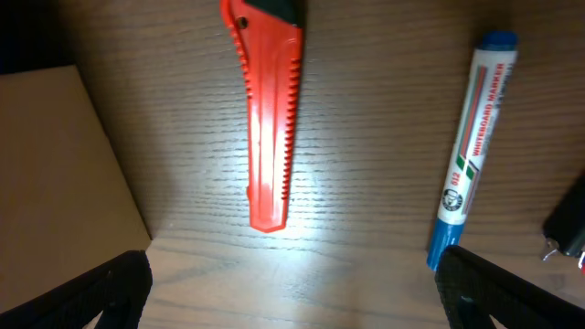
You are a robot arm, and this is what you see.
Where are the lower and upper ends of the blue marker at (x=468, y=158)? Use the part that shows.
(x=436, y=271) and (x=503, y=32)

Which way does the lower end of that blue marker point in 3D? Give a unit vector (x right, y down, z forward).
(0.02, 0.89, 0.46)

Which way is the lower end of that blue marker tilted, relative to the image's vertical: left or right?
left

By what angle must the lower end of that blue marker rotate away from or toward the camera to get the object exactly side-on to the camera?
turn it 26° toward the camera

